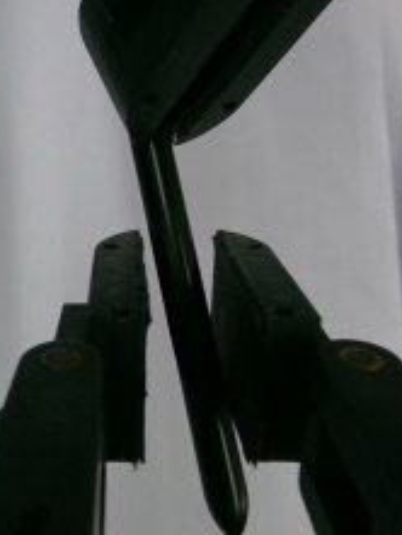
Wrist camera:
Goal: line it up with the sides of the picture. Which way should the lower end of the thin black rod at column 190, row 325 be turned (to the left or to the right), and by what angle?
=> Turn it to the left by 12°.
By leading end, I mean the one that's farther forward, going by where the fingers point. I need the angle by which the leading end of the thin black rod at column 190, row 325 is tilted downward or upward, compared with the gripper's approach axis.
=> Upward by 66°.
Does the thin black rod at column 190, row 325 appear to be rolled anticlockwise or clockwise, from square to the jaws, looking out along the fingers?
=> Anticlockwise.
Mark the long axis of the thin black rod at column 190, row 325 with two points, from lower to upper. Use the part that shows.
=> column 236, row 532 and column 149, row 140
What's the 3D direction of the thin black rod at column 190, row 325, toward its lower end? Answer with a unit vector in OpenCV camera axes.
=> (0.22, 0.98, -0.02)
